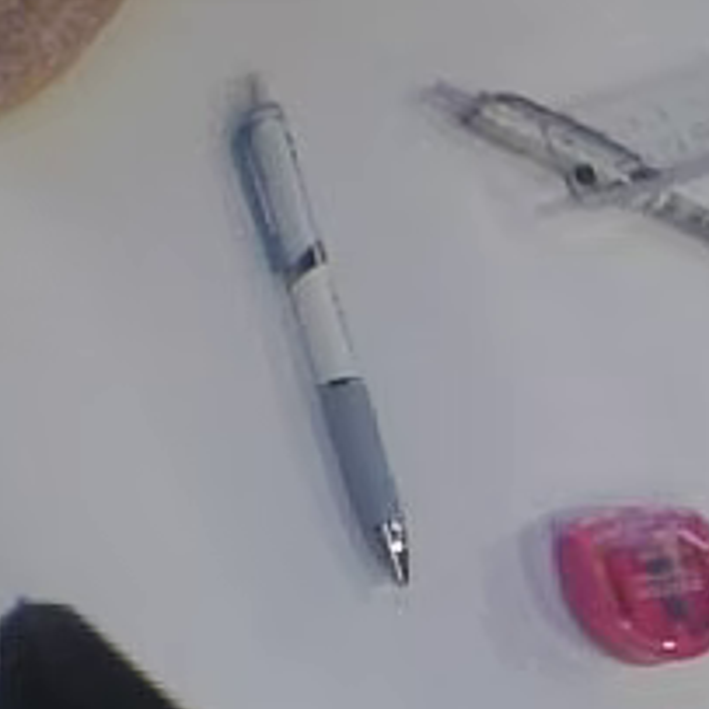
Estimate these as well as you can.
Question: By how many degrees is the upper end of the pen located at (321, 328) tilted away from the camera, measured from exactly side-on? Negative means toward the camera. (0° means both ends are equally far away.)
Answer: 12

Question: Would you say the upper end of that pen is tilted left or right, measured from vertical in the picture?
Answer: left

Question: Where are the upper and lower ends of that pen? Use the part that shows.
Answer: (246, 85) and (399, 582)

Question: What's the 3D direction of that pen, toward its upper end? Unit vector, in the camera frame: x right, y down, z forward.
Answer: (-0.26, -0.95, 0.18)

